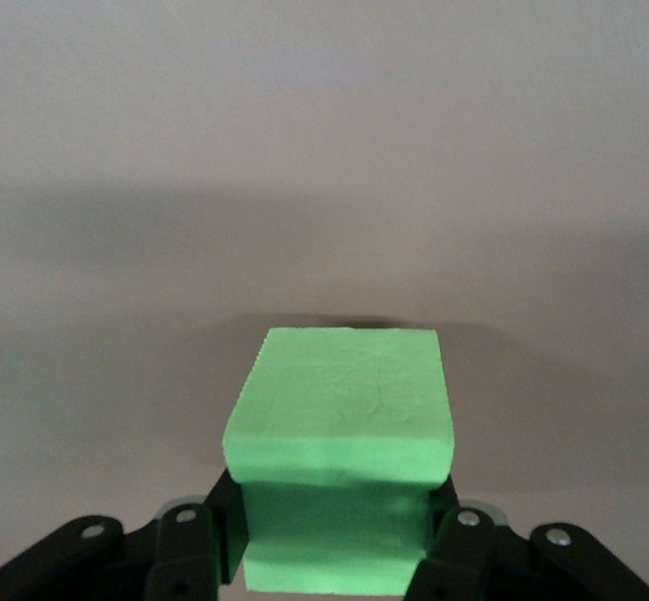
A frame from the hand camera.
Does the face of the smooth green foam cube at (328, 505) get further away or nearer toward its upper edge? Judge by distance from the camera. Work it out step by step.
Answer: Normal (right, down, forward): (-0.11, 0.36, -0.93)
Result: nearer
